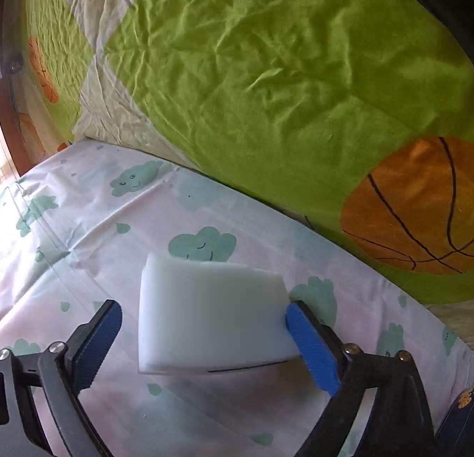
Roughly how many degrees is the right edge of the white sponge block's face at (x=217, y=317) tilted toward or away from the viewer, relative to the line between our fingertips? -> 11 degrees away
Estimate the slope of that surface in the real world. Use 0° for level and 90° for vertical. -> 7 degrees
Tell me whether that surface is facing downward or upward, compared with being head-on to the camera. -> up
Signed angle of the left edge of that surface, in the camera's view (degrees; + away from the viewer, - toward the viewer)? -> -15
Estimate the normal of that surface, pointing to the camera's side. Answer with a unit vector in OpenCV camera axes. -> (0.30, -0.68, -0.67)
